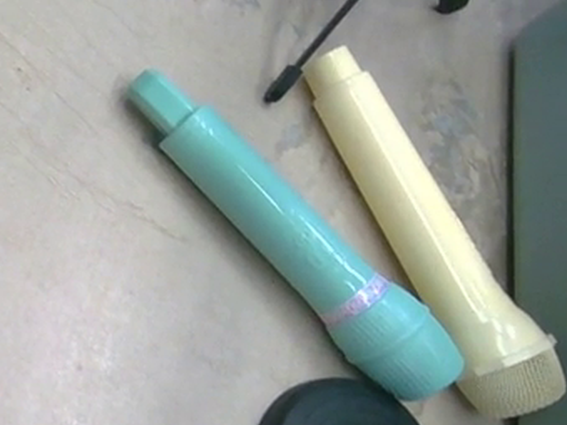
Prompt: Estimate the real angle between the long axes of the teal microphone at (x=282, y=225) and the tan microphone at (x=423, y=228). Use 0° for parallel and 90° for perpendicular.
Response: 20 degrees

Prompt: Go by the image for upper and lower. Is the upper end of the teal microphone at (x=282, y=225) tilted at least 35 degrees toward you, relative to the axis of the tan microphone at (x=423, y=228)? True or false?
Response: False

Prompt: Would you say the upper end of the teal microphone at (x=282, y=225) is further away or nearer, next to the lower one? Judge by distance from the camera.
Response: Nearer

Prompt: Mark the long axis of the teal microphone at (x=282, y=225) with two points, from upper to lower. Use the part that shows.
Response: (x=137, y=77) and (x=441, y=389)

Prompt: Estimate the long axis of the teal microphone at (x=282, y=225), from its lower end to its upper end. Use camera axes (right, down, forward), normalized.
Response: [-0.66, -0.74, -0.12]

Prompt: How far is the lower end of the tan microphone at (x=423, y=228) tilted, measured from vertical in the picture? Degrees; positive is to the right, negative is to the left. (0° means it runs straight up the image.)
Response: 31

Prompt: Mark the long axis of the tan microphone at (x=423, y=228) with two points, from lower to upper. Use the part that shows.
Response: (x=535, y=410) and (x=319, y=57)

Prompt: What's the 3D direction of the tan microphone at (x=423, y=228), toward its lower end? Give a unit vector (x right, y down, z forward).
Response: [0.48, 0.87, -0.14]

